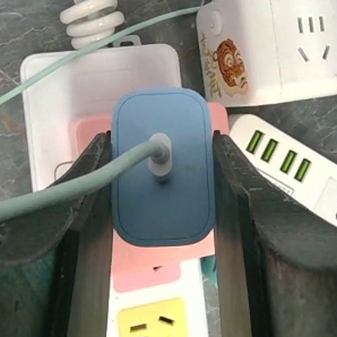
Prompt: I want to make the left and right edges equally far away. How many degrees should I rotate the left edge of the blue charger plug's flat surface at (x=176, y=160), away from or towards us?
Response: Turn it away from us by 4 degrees.

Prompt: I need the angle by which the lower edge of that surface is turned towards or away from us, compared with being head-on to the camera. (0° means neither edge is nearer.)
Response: Towards us by 7 degrees.

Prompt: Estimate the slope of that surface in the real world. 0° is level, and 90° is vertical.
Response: 17 degrees.

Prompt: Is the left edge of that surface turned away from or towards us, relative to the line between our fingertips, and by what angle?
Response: Towards us by 3 degrees.

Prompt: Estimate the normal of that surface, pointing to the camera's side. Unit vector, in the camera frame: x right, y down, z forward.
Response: (0.05, -0.10, -0.99)

